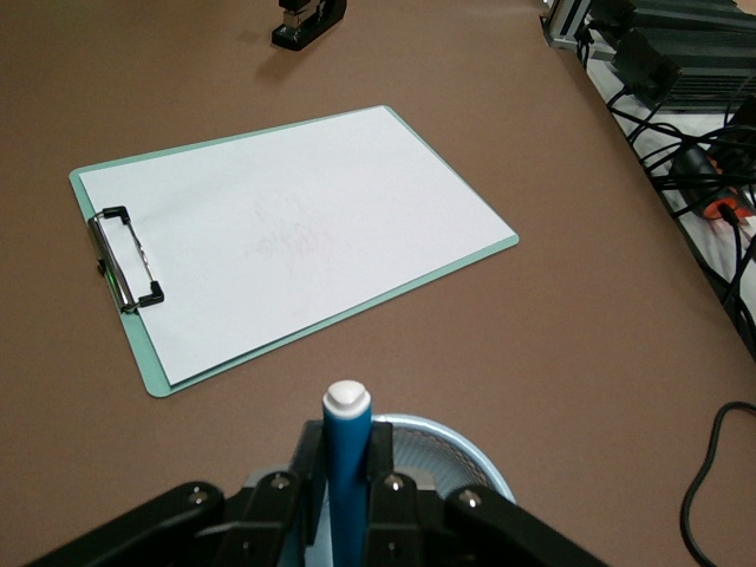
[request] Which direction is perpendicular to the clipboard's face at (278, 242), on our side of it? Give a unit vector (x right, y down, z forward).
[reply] [0.16, -0.62, -0.77]
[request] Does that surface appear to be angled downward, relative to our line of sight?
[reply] nope
